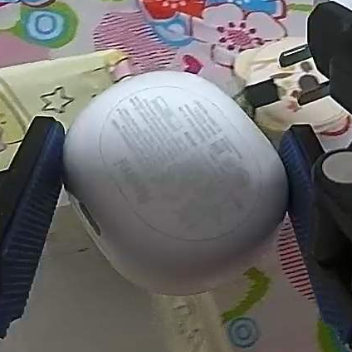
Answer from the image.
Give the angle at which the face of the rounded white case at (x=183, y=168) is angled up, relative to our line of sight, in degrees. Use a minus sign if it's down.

23

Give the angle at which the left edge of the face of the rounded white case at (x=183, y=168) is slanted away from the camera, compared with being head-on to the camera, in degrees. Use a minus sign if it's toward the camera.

-5

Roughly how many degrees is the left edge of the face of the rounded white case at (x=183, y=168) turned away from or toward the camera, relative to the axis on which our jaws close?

2° toward

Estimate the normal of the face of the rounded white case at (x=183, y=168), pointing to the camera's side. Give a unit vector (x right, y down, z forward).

(0.07, -0.37, -0.93)

